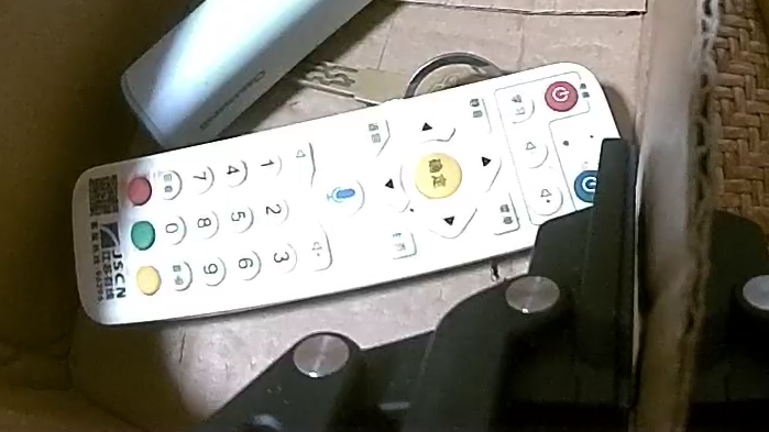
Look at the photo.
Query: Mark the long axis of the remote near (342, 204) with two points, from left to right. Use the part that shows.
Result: (68, 259) and (618, 130)
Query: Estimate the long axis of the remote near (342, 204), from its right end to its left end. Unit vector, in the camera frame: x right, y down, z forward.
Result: x=-0.95, y=0.25, z=0.16
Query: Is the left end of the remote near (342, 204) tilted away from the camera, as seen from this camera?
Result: yes
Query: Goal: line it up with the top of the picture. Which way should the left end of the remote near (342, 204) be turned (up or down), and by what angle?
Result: turn it up by 13°
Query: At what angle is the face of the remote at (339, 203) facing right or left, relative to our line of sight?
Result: left by 16°
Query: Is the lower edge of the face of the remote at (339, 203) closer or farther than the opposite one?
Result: closer
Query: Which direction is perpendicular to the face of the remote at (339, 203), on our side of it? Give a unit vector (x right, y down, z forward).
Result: x=-0.21, y=-0.19, z=-0.96
